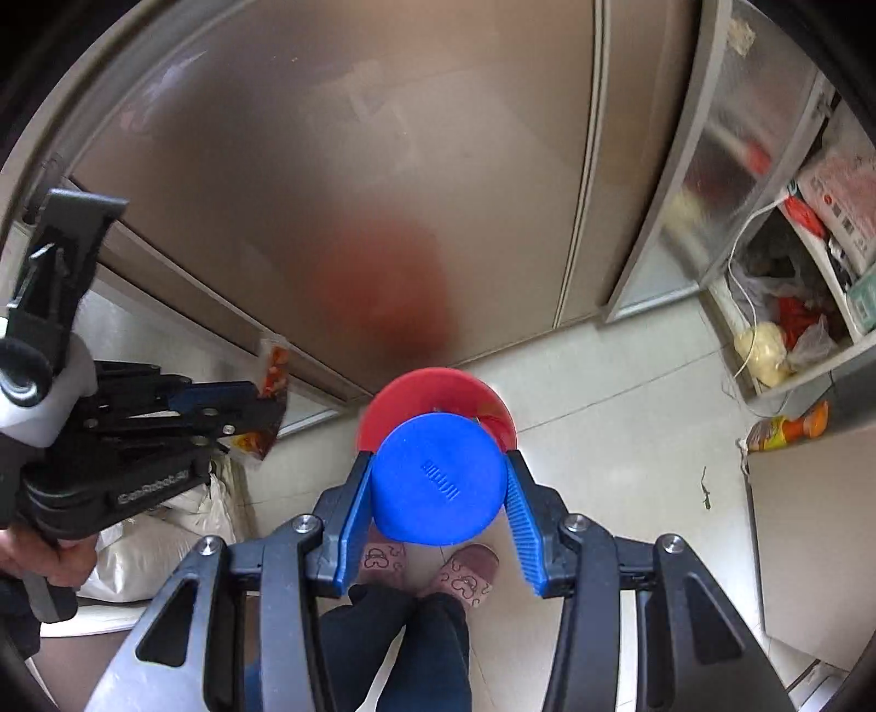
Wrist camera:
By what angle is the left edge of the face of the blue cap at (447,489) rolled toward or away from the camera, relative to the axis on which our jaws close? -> 2 degrees away.
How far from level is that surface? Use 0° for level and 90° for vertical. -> 11 degrees.
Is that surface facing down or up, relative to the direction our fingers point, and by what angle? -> 37 degrees up.
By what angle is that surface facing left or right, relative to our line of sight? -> 1 degree left.
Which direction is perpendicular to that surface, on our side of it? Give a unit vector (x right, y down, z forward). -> x=-0.05, y=-0.42, z=-0.91
